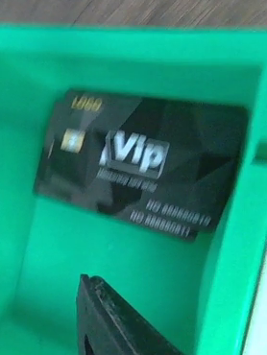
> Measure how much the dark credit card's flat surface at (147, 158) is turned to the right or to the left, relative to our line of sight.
To the left by 11 deg.
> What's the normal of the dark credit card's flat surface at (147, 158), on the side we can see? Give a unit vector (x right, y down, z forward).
x=-0.22, y=0.01, z=-0.98
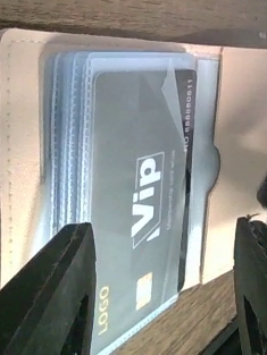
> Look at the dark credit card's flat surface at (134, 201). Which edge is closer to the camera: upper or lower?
The upper edge.
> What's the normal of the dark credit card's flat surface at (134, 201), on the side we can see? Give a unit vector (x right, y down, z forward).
x=0.77, y=0.21, z=-0.60
